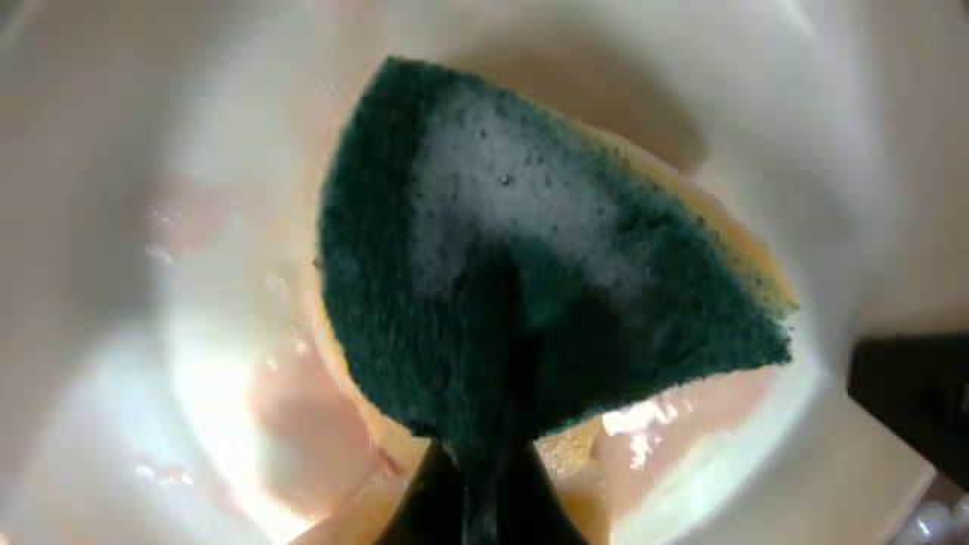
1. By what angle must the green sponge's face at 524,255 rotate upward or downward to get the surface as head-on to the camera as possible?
Turn it upward by 2 degrees
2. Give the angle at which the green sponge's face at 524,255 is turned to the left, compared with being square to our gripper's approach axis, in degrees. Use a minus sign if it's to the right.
1
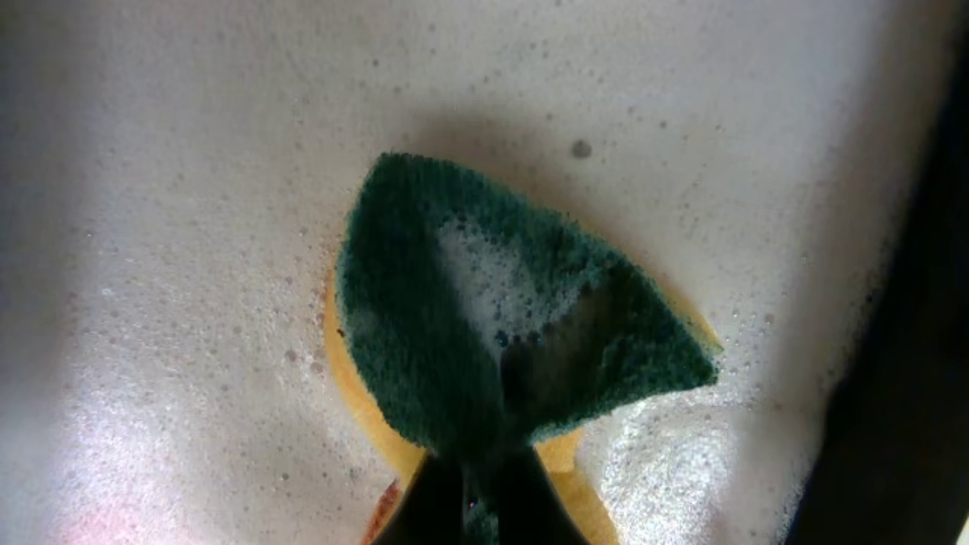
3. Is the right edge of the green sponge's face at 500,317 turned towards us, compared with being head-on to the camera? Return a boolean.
False
